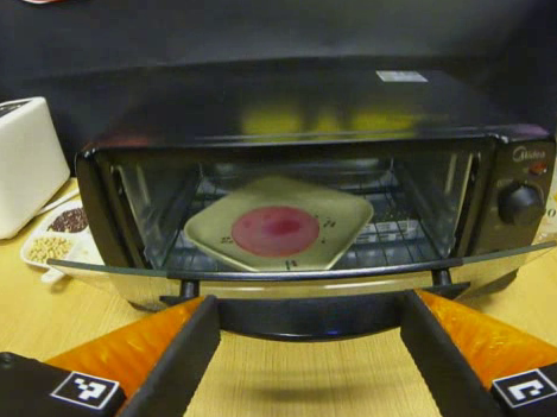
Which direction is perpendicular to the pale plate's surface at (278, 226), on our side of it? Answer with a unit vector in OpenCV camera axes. [-0.04, -0.73, -0.68]
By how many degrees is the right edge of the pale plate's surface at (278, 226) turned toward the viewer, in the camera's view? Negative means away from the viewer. 3
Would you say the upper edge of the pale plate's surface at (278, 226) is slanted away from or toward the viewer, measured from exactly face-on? Away from the viewer.
